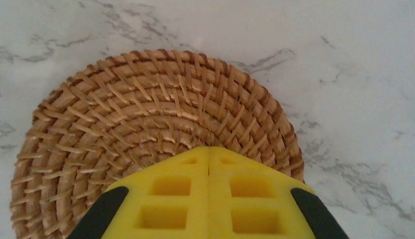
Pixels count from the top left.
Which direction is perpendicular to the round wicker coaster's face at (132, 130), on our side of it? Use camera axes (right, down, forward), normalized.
[0.10, 0.18, -0.98]
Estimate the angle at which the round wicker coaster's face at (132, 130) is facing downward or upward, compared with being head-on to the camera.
12 degrees down
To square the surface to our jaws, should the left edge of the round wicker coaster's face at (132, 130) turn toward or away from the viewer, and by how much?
Turn it 6 degrees away from the viewer
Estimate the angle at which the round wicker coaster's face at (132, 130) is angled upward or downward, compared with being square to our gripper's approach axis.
28 degrees up
